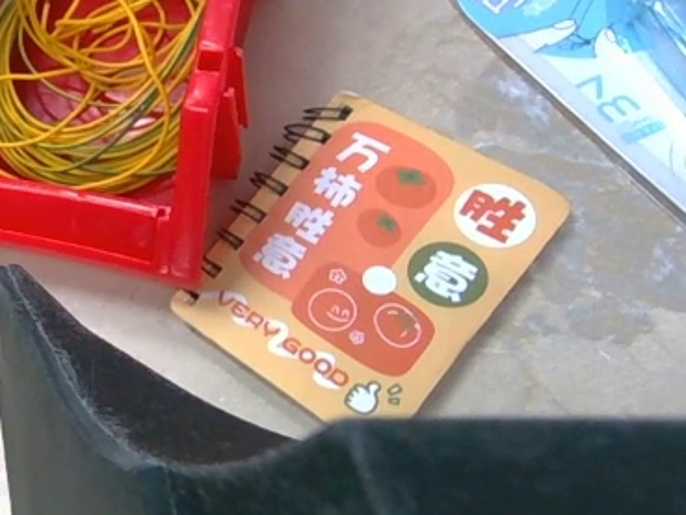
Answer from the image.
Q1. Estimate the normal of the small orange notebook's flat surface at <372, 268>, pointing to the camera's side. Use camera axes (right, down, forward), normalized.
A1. x=0.07, y=-0.34, z=-0.94

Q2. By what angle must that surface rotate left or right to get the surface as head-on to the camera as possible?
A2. Turn it 6° left

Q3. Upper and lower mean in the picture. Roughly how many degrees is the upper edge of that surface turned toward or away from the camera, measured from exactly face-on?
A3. 19° away from the camera

